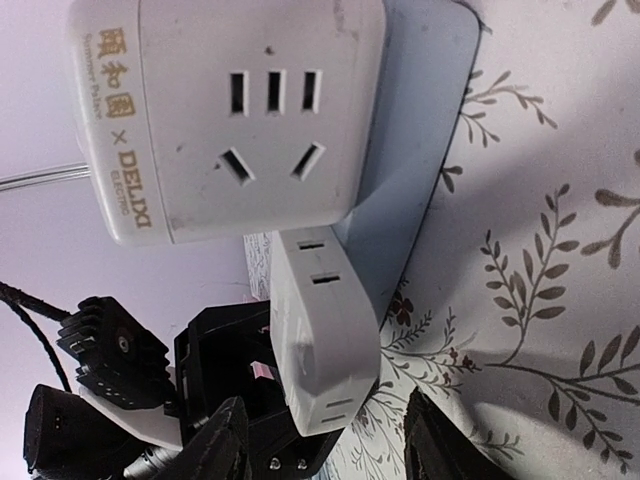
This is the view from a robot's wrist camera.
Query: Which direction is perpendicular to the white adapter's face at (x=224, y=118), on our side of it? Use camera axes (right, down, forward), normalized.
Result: x=0.27, y=0.65, z=-0.71
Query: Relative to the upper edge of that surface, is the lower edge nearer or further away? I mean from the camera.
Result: Further away
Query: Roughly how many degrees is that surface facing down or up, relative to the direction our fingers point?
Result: Down by 17 degrees
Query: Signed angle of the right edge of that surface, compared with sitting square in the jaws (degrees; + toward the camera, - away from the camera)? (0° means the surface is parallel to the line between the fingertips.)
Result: -15
